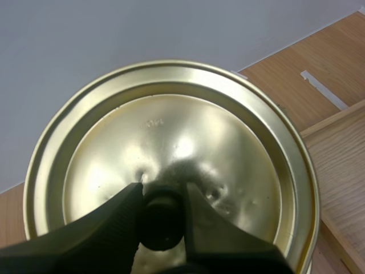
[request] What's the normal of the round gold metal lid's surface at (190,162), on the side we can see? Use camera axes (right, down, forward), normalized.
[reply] (-0.06, -0.03, -1.00)
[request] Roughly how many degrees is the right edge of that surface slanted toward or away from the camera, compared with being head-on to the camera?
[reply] Toward the camera by 1°.
